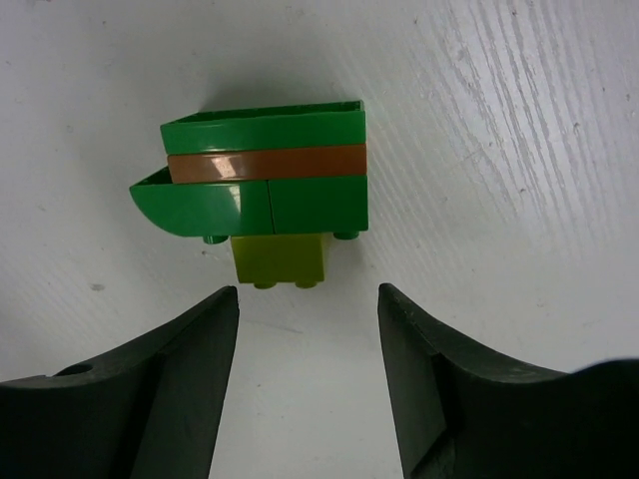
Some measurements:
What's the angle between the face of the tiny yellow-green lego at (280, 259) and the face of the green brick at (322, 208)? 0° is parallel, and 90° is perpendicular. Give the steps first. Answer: Normal (right, down, forward): [-0.04, 0.45, -0.89]
Other normal: [-0.07, 0.41, -0.91]
Result: 3°
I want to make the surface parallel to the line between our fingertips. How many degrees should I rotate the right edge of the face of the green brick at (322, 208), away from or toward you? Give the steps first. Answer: Normal (right, down, forward): [-0.07, 0.41, -0.91]
Line between the fingertips: [1.00, -0.01, -0.01]
Result: Turn it away from me by 4°
